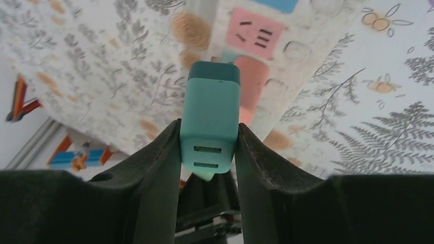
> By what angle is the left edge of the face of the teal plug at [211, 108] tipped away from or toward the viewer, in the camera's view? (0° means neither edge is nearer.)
6 deg toward
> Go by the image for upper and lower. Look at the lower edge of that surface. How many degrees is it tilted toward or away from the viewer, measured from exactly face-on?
23 deg toward
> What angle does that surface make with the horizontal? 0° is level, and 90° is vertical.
84 deg
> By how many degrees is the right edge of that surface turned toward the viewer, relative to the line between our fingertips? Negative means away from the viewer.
-5
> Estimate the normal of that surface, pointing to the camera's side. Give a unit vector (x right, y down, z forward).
x=0.11, y=-0.35, z=-0.93
